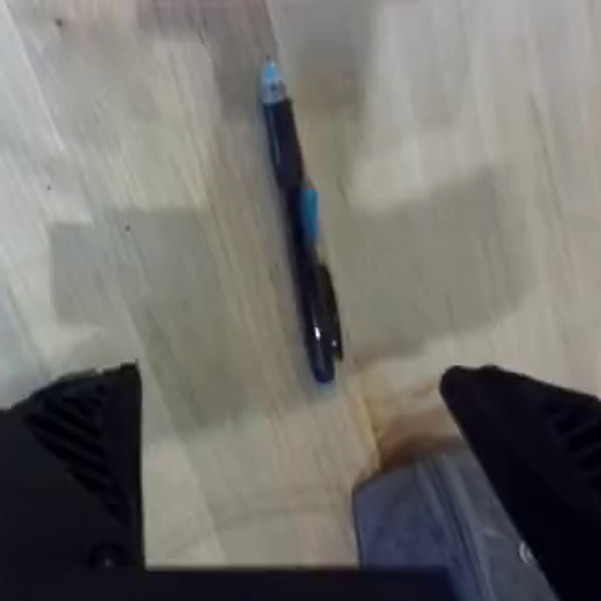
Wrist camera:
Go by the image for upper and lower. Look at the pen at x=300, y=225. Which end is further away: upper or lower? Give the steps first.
Ends: upper x=267, y=59; lower x=331, y=382
Axis, lower to upper (right, down, forward): (-0.19, -0.90, -0.40)
Result: Lower

